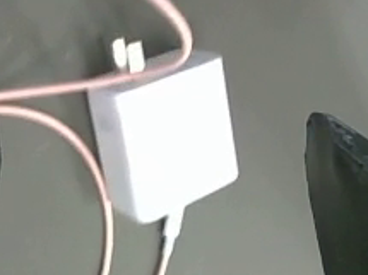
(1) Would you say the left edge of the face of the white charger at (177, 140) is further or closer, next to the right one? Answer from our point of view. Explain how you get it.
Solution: Normal (right, down, forward): x=0.59, y=0.22, z=-0.78
Result: Closer.
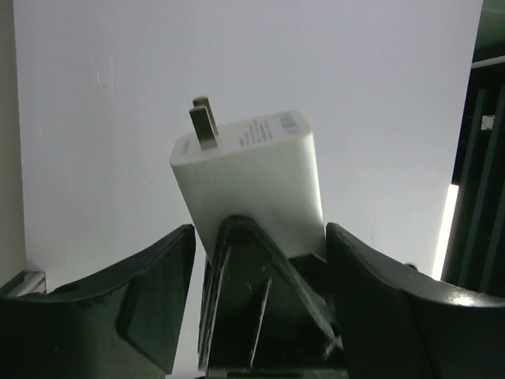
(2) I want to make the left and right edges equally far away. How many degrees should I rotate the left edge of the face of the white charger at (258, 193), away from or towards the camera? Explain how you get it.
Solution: Normal (right, down, forward): x=0.10, y=0.55, z=-0.83
Result: Turn it away from the camera by 8 degrees.
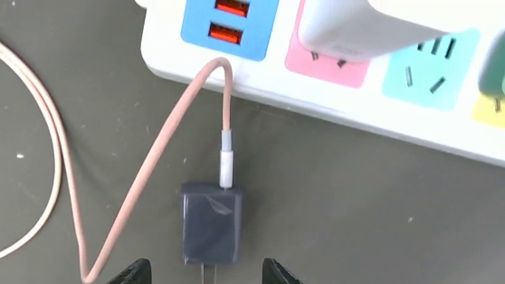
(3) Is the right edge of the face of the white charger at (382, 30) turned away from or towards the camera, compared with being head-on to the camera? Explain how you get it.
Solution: Normal (right, down, forward): x=-0.25, y=0.97, z=0.02
Result: Towards the camera.
